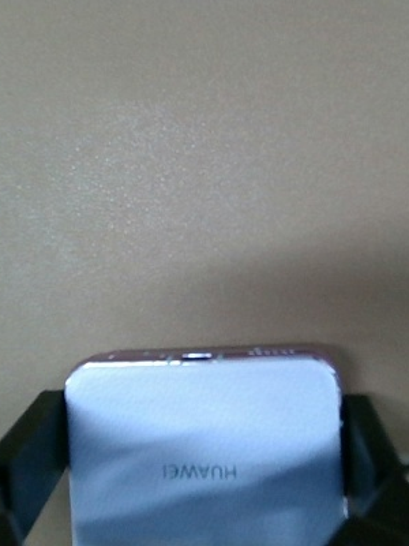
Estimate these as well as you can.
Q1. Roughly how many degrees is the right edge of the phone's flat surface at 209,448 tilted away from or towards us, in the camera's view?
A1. towards by 10 degrees

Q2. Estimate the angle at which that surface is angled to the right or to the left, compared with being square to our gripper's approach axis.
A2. left by 7 degrees

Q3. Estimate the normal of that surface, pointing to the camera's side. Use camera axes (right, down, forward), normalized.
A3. [-0.18, 0.05, -0.98]

